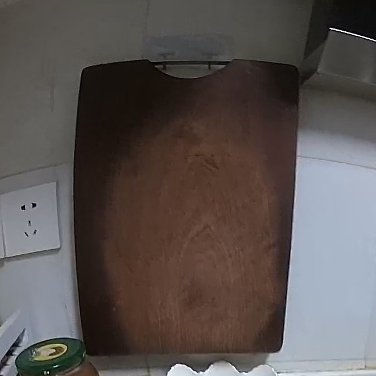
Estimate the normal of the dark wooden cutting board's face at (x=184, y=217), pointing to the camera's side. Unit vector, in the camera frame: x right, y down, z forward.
[-0.02, -0.06, -1.00]
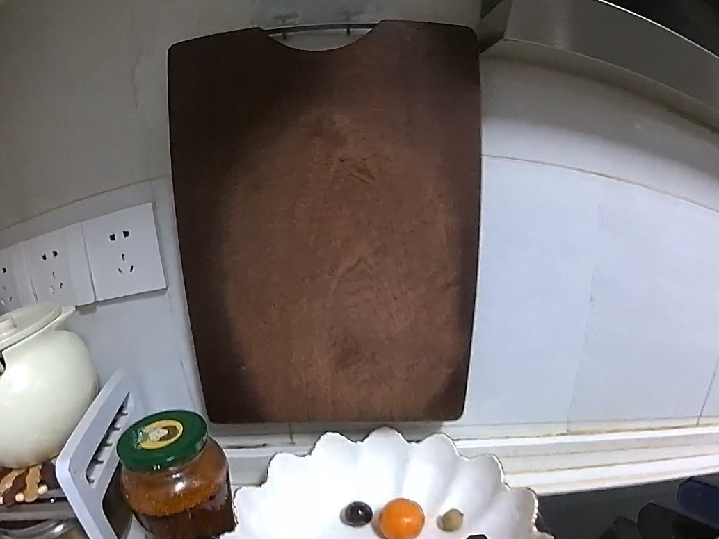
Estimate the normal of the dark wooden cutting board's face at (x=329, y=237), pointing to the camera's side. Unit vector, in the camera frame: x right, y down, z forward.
[0.02, 0.20, -0.98]
